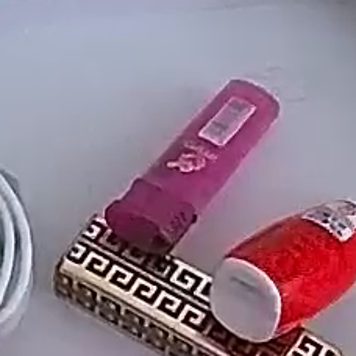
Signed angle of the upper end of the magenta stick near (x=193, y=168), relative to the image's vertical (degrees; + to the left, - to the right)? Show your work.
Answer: Ends: upper (x=261, y=86); lower (x=125, y=251)
Result: -40
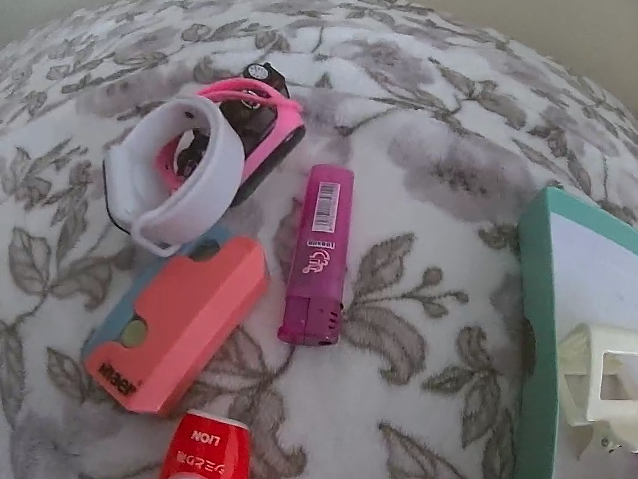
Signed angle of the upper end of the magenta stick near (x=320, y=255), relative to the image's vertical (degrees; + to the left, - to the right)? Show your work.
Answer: Ends: upper (x=333, y=165); lower (x=306, y=346)
Result: -9
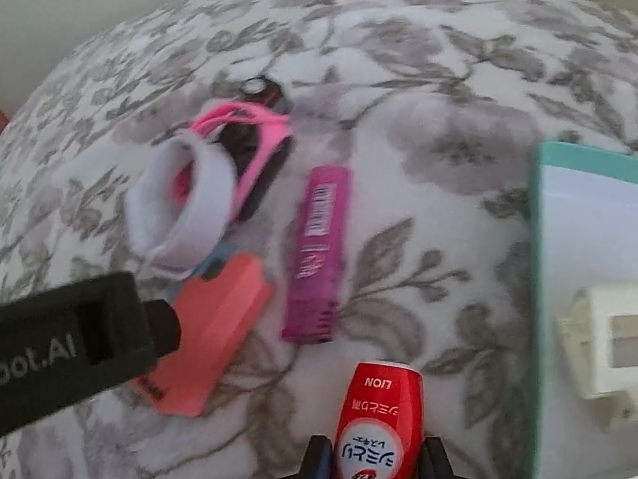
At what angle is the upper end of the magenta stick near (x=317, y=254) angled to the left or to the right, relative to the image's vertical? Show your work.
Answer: Ends: upper (x=327, y=163); lower (x=310, y=345)
Result: 6° right.
